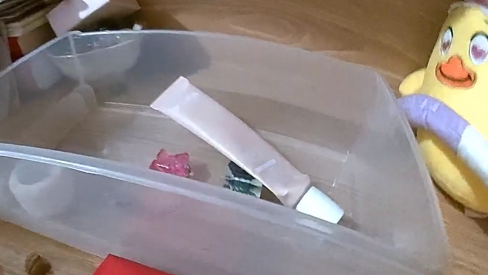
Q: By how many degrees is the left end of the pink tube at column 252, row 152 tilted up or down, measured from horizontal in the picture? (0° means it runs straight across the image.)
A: Up by 39 degrees
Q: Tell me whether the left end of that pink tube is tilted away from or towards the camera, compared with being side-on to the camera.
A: Away
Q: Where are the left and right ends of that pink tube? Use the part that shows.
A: column 162, row 87 and column 334, row 227
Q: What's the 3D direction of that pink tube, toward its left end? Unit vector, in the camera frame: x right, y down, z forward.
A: [-0.72, -0.54, 0.43]
